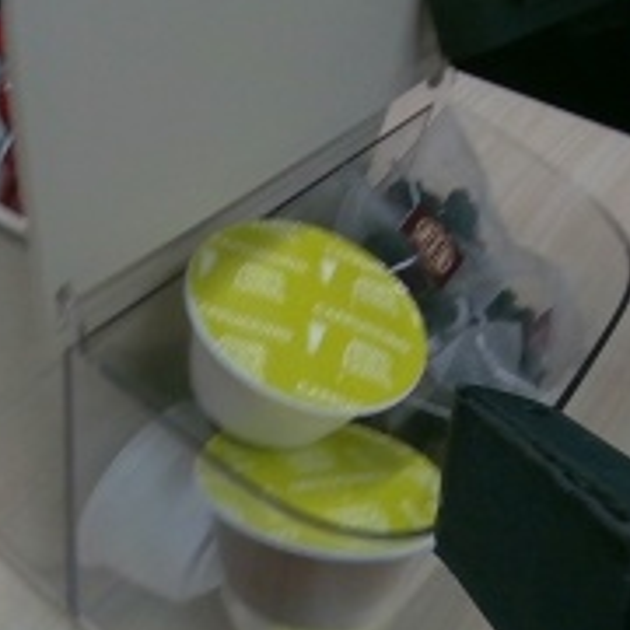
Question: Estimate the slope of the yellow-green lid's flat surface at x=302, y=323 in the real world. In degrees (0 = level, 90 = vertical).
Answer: 10 degrees.

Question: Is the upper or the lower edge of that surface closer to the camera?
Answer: Lower.

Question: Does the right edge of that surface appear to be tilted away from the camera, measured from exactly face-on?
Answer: Yes.

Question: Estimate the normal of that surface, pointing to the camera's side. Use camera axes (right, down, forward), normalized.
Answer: [0.36, -0.65, -0.67]

